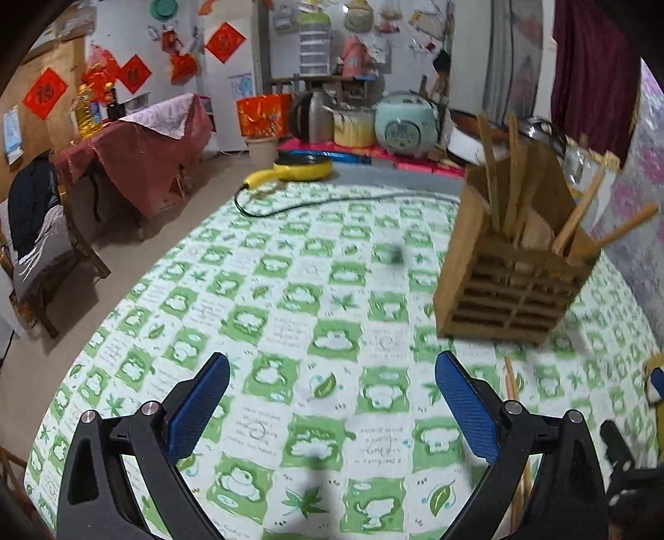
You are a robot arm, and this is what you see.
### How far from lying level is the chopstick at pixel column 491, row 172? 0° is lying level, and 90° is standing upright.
64 degrees.

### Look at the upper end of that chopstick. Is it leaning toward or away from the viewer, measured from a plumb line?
Toward.

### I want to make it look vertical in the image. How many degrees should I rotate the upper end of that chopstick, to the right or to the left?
Turn it 7 degrees right.

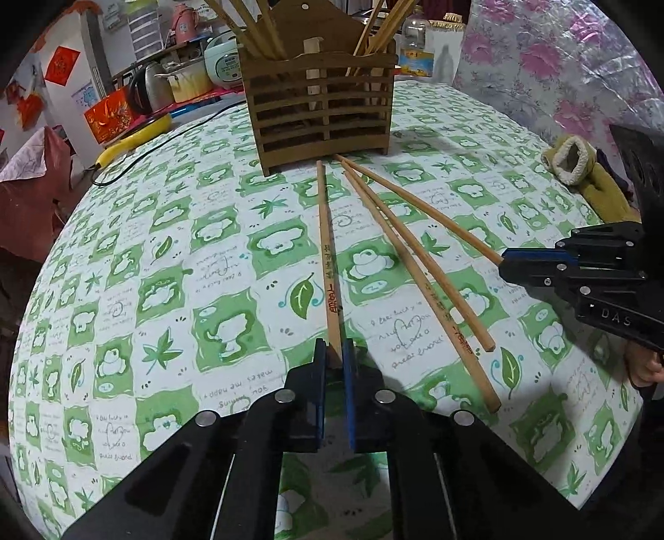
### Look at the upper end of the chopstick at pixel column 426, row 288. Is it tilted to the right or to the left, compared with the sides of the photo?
Left.

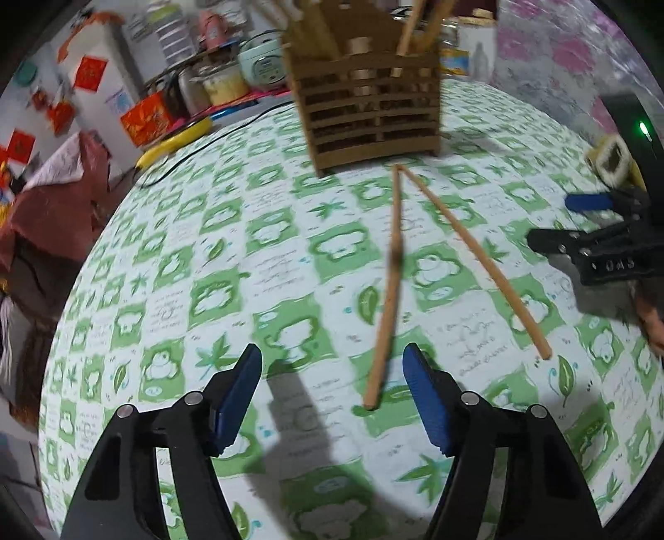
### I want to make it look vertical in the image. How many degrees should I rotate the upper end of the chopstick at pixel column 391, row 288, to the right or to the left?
Turn it 6 degrees left.

